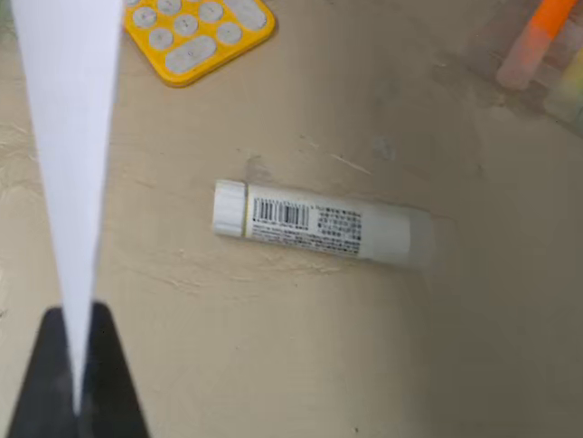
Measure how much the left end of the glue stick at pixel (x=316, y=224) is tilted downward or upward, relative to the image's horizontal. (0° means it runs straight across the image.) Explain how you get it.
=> Ends: left (x=213, y=205); right (x=432, y=246)
Result: 11 degrees upward.
